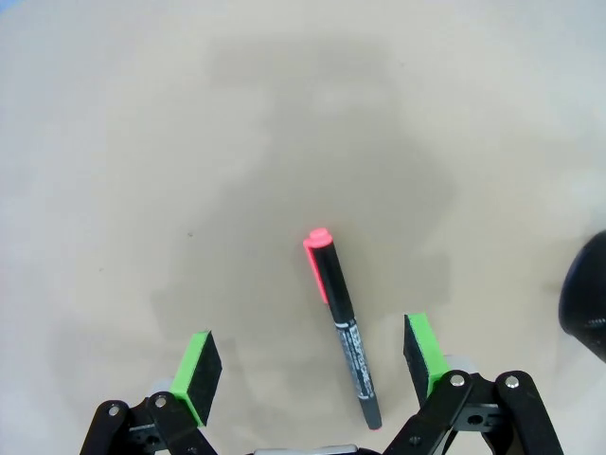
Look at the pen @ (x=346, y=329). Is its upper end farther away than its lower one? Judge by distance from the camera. no
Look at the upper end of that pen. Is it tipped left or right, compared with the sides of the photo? left
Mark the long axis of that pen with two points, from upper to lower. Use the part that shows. (x=314, y=230) and (x=378, y=428)
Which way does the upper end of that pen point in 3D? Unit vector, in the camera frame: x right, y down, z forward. x=-0.31, y=-0.91, z=-0.27
